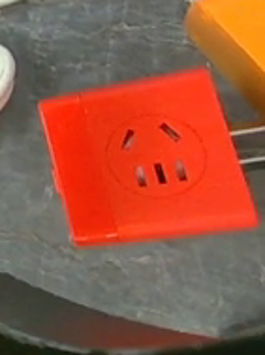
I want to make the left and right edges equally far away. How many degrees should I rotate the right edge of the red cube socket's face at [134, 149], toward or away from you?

Turn it toward me by 1 degree.

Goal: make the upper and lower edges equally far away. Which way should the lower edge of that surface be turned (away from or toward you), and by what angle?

Turn it away from me by 6 degrees.

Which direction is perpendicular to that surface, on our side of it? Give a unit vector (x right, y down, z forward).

(0.01, -0.08, -1.00)

